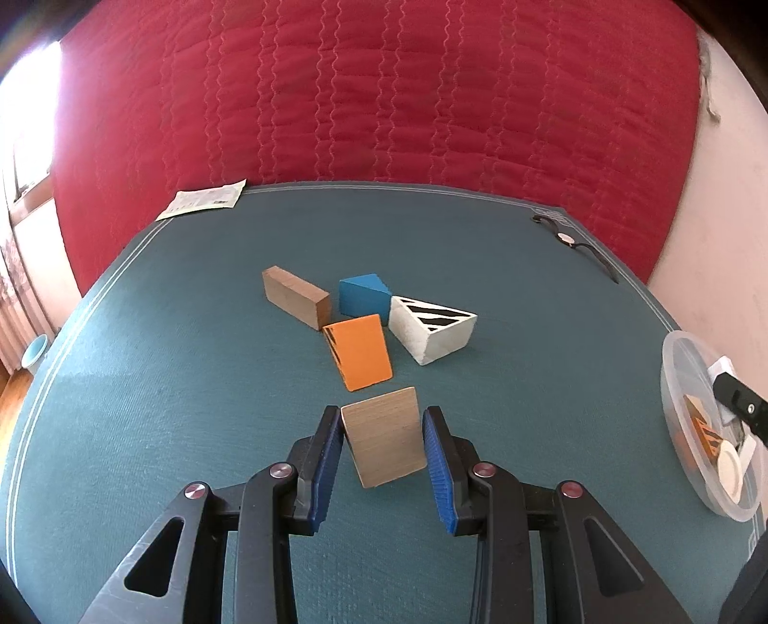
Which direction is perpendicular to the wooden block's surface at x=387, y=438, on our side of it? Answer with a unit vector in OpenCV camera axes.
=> x=0.25, y=0.07, z=-0.97
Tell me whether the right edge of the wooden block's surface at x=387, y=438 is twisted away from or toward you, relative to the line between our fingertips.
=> away
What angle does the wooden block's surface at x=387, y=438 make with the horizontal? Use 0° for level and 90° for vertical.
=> 53 degrees
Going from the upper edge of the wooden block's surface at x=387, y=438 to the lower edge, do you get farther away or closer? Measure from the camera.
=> farther away
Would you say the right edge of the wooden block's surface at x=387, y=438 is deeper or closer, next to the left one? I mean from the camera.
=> deeper
